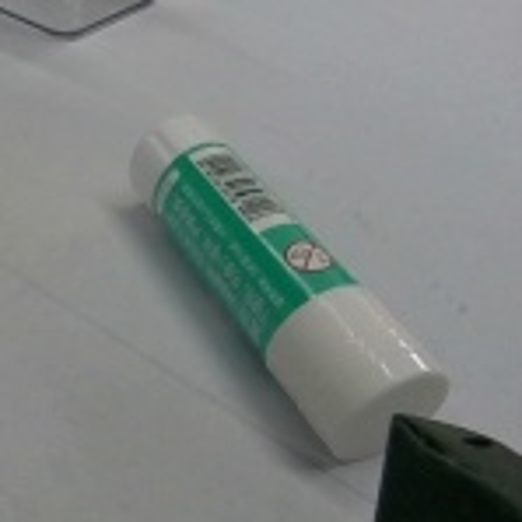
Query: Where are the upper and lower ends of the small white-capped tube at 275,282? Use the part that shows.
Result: 151,135 and 402,433
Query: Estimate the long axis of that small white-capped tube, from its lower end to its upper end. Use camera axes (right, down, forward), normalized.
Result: [-0.52, -0.62, 0.59]
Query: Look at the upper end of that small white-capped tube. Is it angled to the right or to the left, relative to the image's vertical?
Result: Left
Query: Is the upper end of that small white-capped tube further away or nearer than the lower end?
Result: Further away
